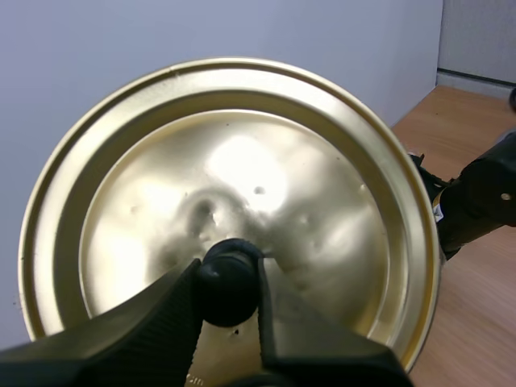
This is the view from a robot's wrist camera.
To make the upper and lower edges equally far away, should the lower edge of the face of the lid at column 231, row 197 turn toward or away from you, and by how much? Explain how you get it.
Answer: Normal (right, down, forward): (0.00, -0.01, -1.00)
Result: 0 degrees
